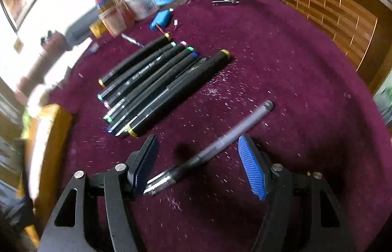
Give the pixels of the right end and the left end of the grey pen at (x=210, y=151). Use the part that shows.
(x=272, y=102) and (x=142, y=192)
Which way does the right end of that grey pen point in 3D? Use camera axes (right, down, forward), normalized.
[0.82, -0.57, 0.01]
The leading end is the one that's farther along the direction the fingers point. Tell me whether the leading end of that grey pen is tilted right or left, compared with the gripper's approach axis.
right
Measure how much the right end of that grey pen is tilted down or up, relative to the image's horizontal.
up by 35 degrees
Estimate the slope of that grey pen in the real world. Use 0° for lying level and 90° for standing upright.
1 degree
